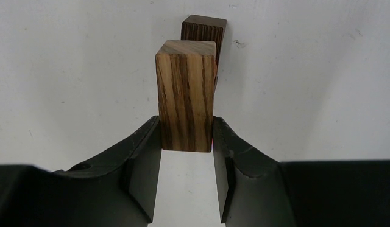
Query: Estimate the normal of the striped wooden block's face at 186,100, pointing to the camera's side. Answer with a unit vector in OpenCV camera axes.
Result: x=-0.07, y=0.51, z=-0.86
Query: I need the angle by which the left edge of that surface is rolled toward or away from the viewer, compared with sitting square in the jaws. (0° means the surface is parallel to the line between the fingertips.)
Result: away by 4°
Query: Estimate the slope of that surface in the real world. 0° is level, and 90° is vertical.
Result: 7°
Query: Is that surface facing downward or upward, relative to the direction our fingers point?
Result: up
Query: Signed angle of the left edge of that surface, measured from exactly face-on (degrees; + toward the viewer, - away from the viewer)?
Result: -7
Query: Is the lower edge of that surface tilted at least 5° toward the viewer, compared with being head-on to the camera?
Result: no
